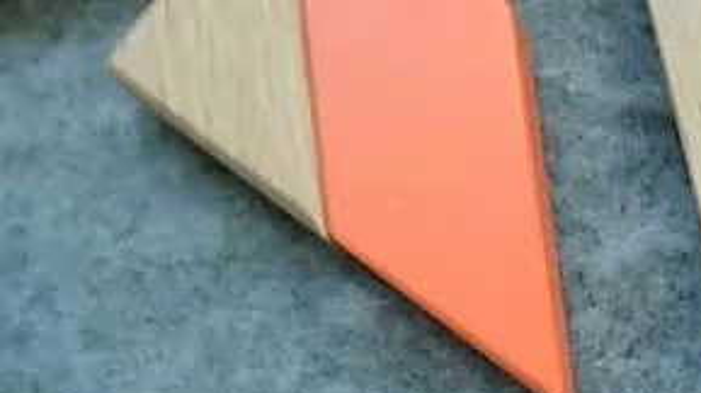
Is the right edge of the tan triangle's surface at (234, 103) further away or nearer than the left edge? Nearer
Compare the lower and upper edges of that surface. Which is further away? Upper
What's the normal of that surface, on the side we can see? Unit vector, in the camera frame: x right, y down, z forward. x=-0.36, y=-0.34, z=-0.87
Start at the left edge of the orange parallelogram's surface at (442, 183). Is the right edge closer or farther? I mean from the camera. Closer
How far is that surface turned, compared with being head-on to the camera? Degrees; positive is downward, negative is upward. -22
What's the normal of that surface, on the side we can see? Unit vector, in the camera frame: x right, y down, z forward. x=-0.36, y=-0.34, z=-0.87
